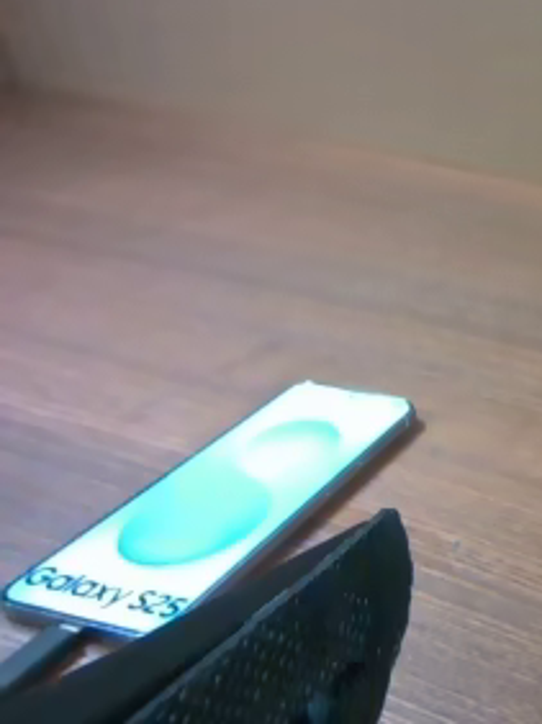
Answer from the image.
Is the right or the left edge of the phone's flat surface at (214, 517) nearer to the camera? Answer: Right.
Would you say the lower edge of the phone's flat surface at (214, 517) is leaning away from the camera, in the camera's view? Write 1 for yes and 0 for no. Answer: 0
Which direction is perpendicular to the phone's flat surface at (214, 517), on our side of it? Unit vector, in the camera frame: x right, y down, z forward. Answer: x=-0.19, y=-0.85, z=-0.48
